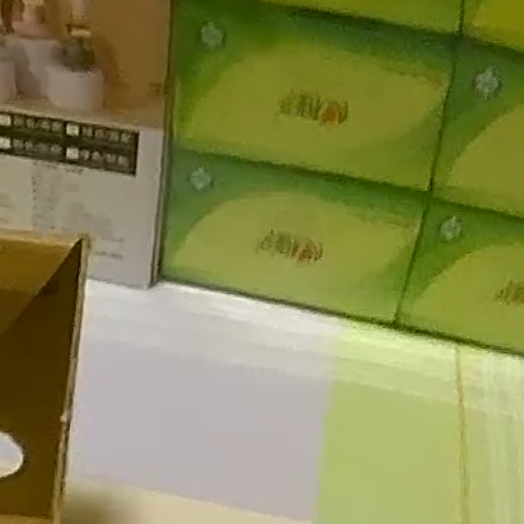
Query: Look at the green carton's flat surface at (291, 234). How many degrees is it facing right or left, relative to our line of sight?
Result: 3 deg left.
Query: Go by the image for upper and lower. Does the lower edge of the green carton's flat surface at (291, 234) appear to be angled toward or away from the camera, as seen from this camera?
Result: Away.
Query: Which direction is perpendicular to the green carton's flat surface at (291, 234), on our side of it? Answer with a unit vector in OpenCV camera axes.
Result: [-0.07, 0.53, -0.85]
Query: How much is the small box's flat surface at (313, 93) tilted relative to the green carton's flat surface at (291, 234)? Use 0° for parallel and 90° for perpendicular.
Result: 2 deg.
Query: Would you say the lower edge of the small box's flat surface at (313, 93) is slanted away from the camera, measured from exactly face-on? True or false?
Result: True.
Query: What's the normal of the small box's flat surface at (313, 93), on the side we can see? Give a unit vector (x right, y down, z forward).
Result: [-0.06, 0.56, -0.83]
